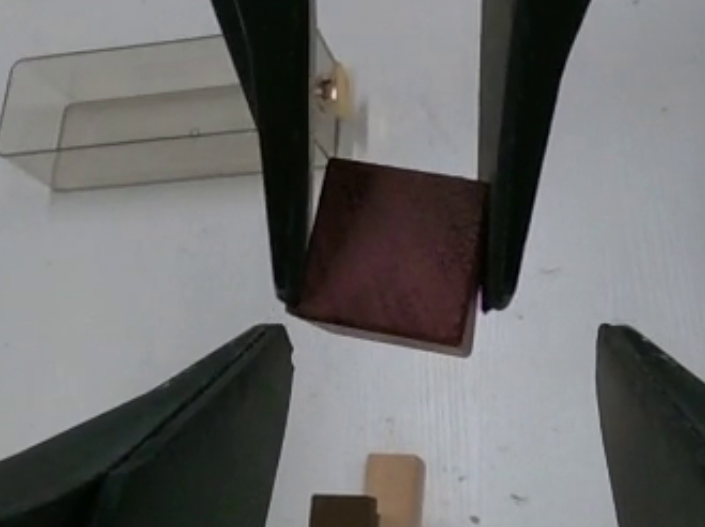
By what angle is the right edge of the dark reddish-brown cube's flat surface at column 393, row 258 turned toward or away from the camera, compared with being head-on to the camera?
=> toward by 7°
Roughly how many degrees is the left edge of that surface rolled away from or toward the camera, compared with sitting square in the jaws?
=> away by 2°
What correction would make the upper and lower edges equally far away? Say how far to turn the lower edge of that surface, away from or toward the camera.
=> turn it away from the camera by 11°
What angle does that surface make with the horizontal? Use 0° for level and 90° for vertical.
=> 12°
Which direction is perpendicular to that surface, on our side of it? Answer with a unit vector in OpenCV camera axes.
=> x=-0.17, y=-0.19, z=-0.97
